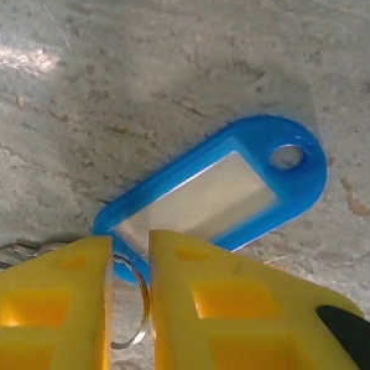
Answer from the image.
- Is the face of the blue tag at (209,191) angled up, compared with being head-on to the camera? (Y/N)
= N
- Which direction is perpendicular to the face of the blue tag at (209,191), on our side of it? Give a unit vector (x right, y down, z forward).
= [-0.03, 0.61, -0.79]
